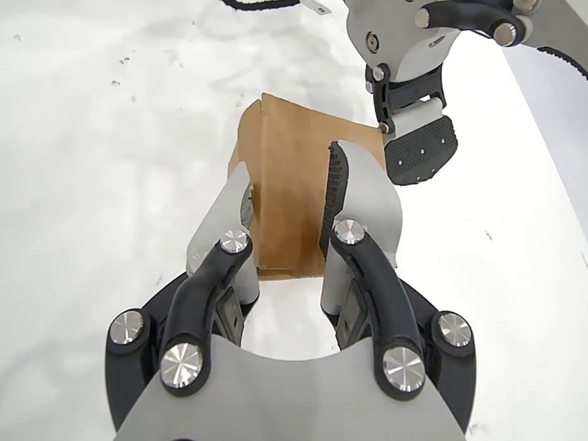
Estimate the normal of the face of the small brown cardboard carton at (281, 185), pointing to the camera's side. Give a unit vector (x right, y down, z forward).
x=0.54, y=-0.12, z=-0.83
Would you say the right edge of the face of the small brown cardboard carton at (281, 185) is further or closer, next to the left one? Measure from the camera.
further
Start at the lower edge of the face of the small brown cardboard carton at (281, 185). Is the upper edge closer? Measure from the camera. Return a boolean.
false
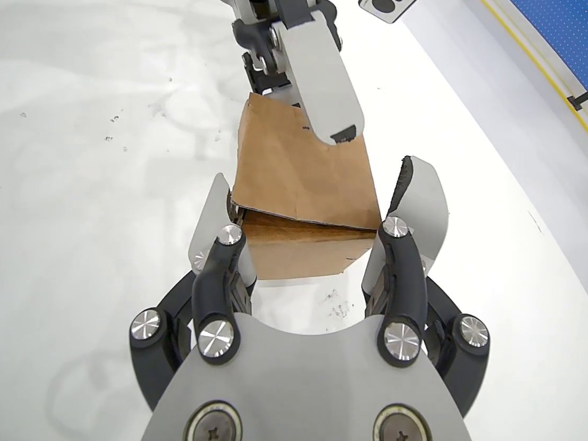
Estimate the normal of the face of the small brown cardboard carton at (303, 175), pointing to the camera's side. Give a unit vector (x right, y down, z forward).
x=0.26, y=-0.35, z=-0.90
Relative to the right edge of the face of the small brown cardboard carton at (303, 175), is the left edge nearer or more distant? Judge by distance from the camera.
nearer
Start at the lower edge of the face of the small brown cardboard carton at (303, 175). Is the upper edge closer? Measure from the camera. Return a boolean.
false
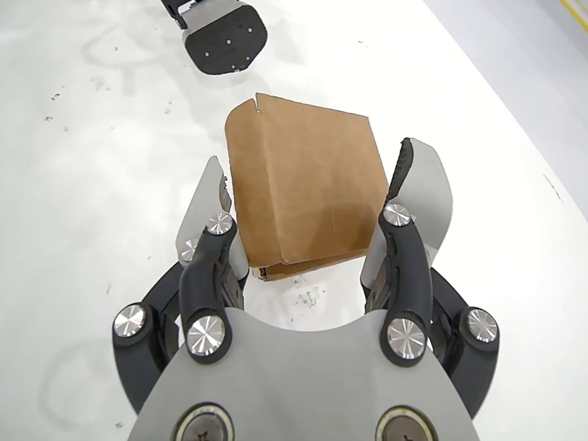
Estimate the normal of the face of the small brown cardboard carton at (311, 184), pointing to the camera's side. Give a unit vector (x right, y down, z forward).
x=0.48, y=-0.23, z=-0.85
